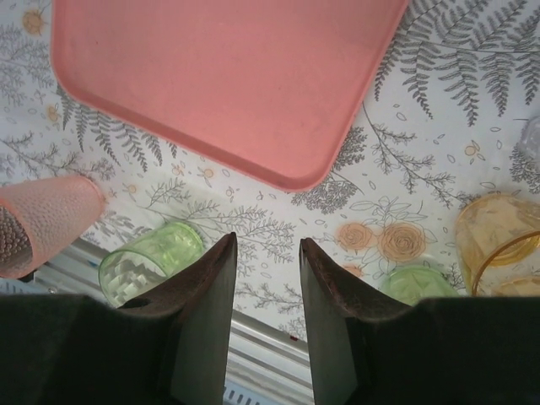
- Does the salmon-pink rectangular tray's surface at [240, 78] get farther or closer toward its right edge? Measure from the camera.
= Closer
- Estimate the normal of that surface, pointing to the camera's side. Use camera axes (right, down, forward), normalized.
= [-0.24, 0.35, -0.90]
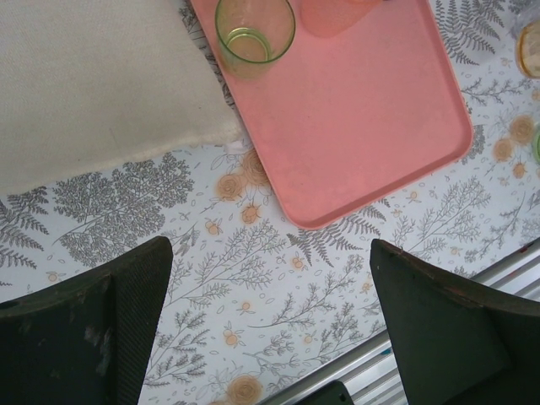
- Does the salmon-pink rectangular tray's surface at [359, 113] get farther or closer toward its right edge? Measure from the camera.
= Farther
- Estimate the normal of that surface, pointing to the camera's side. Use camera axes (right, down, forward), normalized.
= [0.19, 0.04, -0.98]
